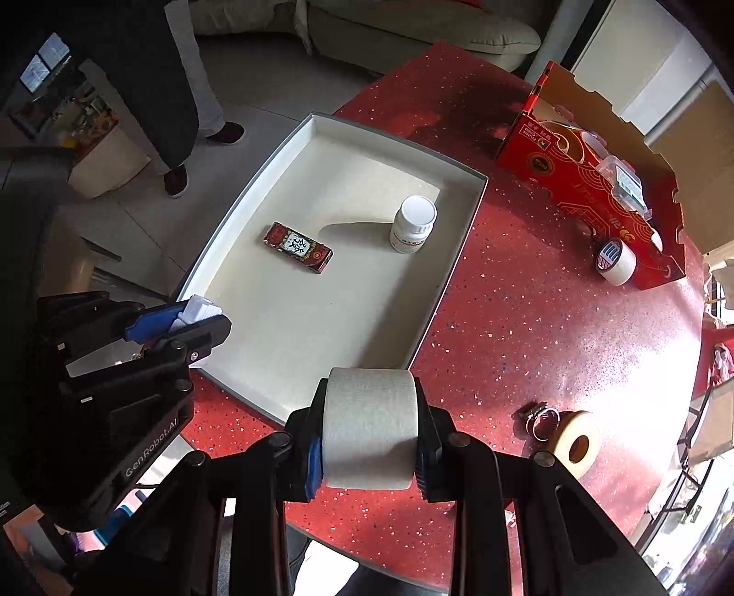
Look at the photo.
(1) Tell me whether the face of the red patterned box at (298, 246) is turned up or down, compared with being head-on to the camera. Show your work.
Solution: Normal (right, down, forward): [-0.01, -0.23, -0.97]
Result: Up.
